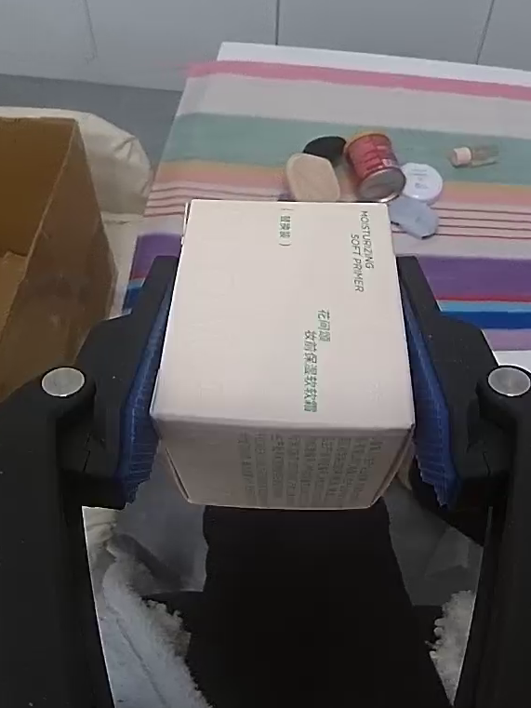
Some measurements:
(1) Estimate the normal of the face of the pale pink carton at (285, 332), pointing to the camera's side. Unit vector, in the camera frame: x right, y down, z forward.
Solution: [-0.01, -0.49, -0.87]
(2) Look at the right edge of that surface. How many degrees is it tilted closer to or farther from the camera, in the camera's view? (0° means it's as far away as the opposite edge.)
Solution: 1° farther from the camera
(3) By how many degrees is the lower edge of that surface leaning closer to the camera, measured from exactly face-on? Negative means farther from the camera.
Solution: 31
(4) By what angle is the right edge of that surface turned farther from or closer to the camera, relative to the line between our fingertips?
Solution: 0°
